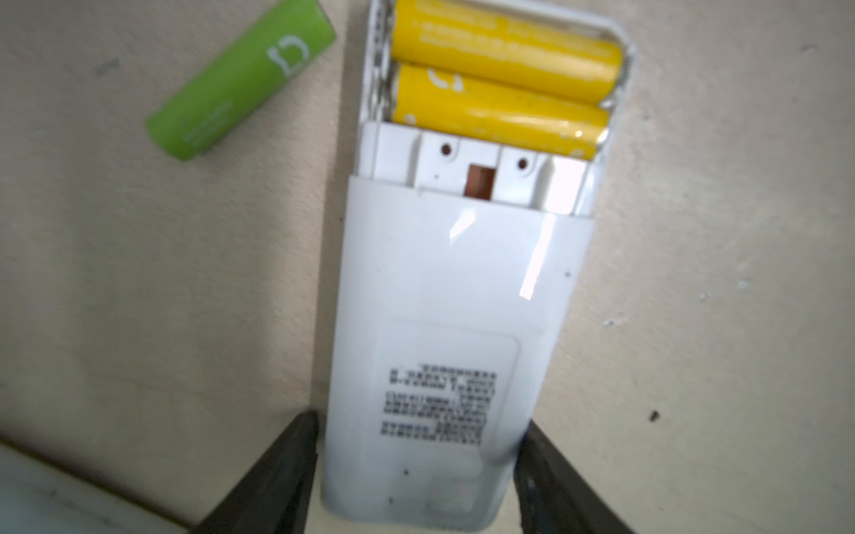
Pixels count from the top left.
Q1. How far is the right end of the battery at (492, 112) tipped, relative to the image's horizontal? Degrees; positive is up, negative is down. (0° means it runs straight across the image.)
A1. -13

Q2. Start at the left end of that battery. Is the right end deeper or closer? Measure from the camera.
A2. Deeper

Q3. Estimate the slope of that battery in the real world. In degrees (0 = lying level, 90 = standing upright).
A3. 1 degree

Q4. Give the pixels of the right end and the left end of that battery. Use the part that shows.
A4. (604, 138) and (391, 90)

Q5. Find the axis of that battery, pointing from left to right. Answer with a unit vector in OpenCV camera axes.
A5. (0.98, 0.17, 0.13)

